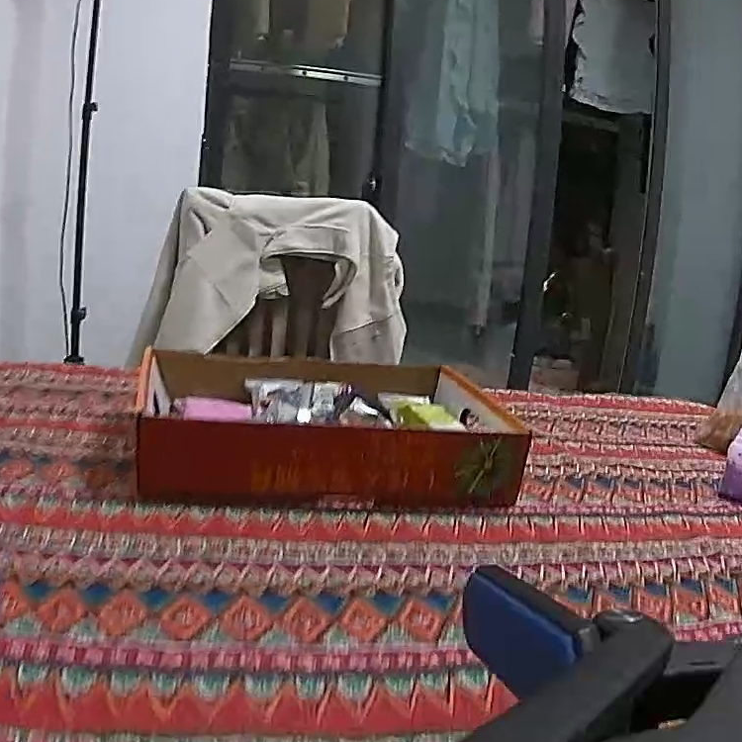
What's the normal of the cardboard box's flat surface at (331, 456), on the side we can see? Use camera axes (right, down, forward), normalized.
[0.25, 0.31, -0.92]

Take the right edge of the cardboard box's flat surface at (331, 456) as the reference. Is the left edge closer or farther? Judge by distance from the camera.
Closer.

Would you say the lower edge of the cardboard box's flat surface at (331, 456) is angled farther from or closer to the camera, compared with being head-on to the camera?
Farther.

